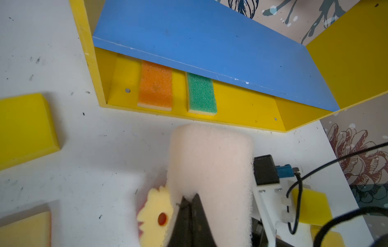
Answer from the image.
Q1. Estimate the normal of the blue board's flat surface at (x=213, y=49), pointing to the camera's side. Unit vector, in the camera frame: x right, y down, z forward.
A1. [0.40, -0.39, -0.83]

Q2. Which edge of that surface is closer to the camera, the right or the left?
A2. the left edge

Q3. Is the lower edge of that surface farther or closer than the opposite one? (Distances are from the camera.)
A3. closer

